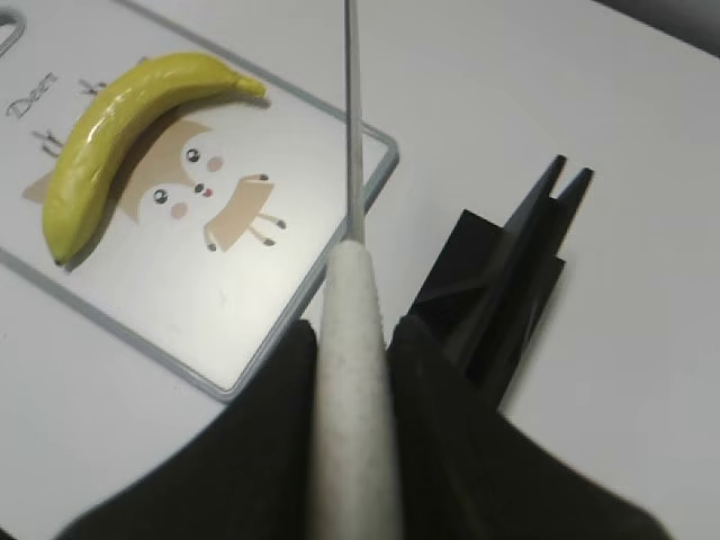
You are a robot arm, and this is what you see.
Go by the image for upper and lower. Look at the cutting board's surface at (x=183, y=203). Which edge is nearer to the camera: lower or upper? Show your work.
Normal (right, down, forward): [0.02, -0.27, -0.96]
Result: The lower edge
